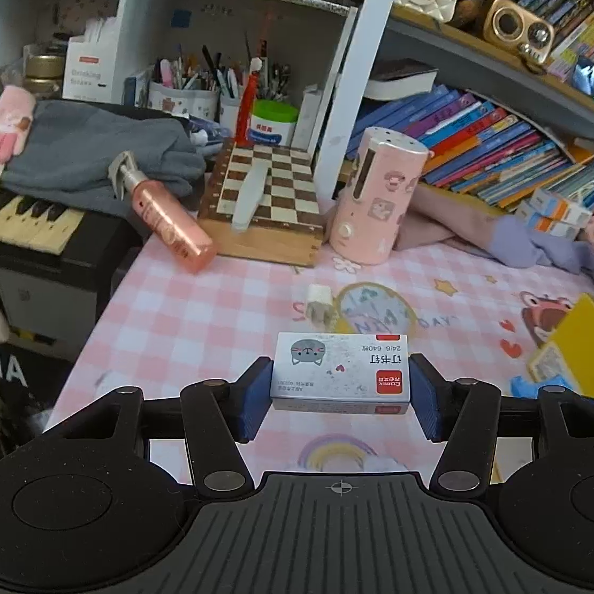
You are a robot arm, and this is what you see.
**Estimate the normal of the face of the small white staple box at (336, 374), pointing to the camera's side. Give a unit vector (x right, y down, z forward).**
(-0.06, -0.62, -0.78)

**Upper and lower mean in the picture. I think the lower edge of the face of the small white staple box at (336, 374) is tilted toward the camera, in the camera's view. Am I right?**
yep

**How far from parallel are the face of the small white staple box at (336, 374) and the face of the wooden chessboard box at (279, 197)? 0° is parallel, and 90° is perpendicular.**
19°

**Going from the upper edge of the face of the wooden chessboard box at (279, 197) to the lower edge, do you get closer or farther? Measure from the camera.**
closer

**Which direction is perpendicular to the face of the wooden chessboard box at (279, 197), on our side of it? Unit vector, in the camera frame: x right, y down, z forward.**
(0.20, -0.75, -0.63)

